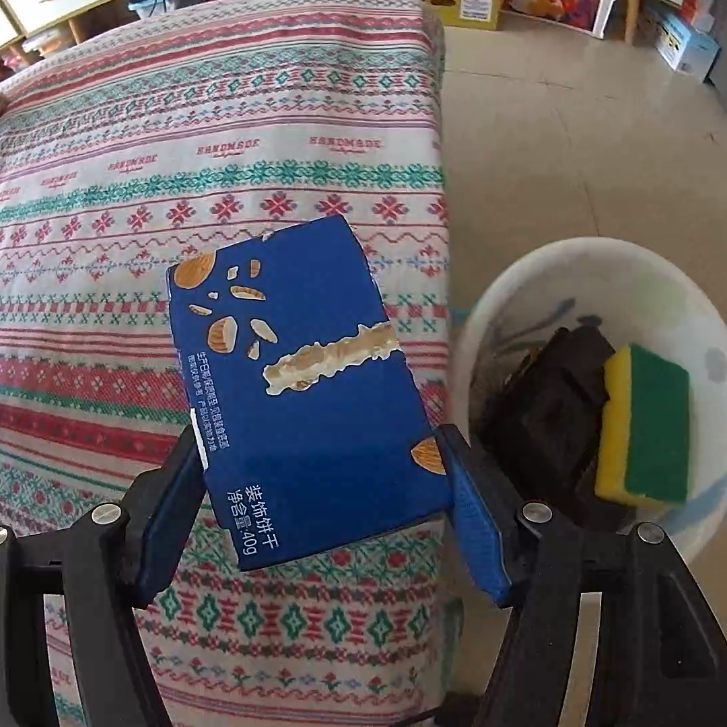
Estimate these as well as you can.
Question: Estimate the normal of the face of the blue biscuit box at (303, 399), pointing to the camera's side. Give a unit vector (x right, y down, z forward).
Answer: [0.09, -0.32, -0.94]

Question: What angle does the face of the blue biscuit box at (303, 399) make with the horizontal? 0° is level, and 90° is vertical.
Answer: 8°

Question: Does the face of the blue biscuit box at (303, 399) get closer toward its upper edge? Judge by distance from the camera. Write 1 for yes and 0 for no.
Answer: 0

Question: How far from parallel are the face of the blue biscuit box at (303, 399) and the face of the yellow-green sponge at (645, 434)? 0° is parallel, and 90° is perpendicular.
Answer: 4°

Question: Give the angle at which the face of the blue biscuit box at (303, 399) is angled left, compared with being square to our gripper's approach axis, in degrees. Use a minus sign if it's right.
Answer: 0

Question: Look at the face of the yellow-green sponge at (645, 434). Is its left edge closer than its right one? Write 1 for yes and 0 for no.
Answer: 1

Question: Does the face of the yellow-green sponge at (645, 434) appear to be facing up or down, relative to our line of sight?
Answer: up

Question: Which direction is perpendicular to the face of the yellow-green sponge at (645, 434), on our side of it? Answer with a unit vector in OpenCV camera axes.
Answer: [0.08, -0.38, -0.92]

